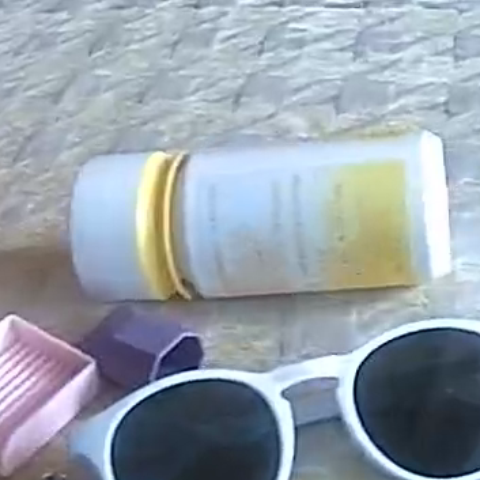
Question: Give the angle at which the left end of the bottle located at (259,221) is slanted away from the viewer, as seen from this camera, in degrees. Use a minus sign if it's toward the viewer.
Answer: 12

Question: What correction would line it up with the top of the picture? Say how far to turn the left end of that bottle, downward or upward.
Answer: turn it up by 2°

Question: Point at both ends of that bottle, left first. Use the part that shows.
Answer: (69,228) and (449,216)

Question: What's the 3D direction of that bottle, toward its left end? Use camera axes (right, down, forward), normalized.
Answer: x=-0.97, y=0.03, z=0.23

